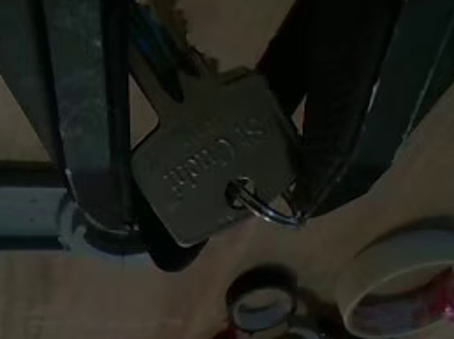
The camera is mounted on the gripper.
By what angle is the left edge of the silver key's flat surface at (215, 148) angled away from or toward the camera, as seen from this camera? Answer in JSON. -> {"direction": "toward", "degrees": 4}
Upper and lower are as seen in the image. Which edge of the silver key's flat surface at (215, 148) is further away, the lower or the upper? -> Lower
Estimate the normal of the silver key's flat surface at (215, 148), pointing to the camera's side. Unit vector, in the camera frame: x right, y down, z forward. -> [0.09, 0.20, -0.98]
